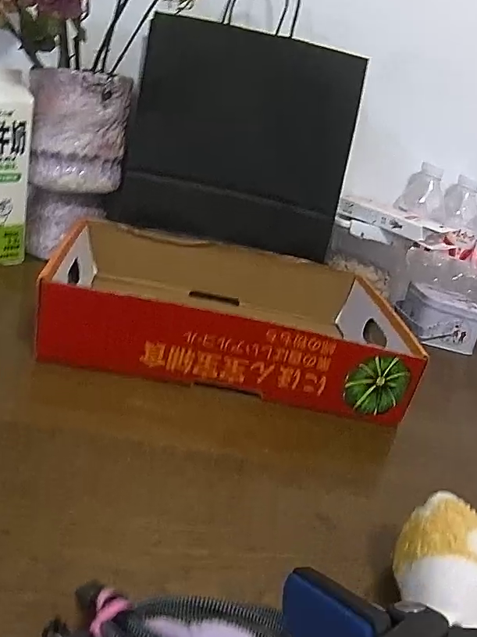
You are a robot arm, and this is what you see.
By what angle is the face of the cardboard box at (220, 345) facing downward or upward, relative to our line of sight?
28 degrees downward
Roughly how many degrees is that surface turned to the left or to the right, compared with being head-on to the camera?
3 degrees to the right
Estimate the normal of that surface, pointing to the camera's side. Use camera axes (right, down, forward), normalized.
x=0.07, y=0.42, z=-0.90
